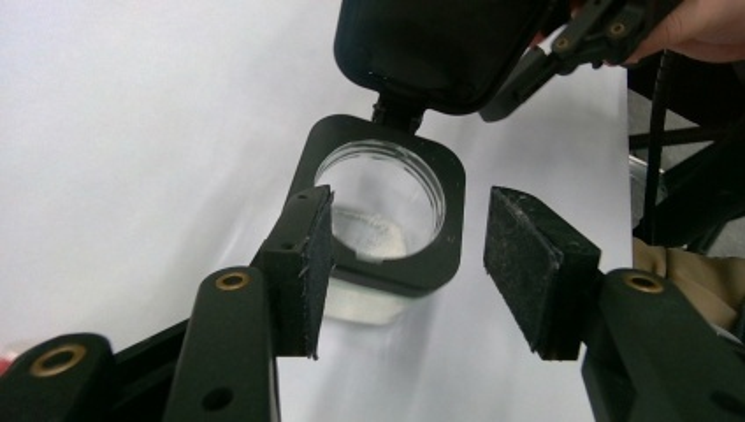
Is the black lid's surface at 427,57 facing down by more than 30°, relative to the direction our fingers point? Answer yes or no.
Yes.
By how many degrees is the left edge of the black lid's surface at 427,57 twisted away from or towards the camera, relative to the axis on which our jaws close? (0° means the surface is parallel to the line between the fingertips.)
12° away from the camera.
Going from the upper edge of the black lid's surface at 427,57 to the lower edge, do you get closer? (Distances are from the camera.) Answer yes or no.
No.
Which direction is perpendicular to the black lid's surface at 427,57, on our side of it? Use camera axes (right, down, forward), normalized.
[-0.20, 0.82, -0.54]
